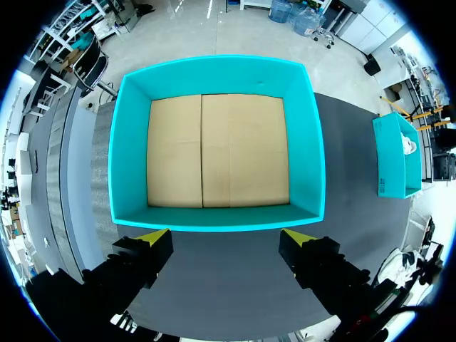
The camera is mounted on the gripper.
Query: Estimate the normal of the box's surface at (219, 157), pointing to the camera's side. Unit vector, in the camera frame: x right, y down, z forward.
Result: x=0.03, y=-0.03, z=-1.00
